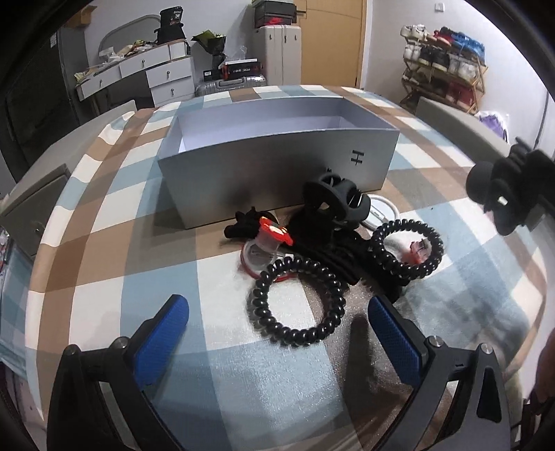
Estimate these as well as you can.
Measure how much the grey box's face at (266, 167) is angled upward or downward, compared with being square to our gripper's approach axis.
Downward by 35 deg.
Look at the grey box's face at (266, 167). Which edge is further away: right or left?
The right edge.
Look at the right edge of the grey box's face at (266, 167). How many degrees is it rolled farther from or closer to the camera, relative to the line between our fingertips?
Farther from the camera by 16 deg.
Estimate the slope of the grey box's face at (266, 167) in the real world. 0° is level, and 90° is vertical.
89 deg.
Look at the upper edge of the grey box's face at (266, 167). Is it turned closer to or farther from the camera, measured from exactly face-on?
Closer to the camera.
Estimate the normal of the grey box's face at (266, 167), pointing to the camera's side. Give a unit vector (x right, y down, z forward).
x=0.28, y=0.71, z=-0.65
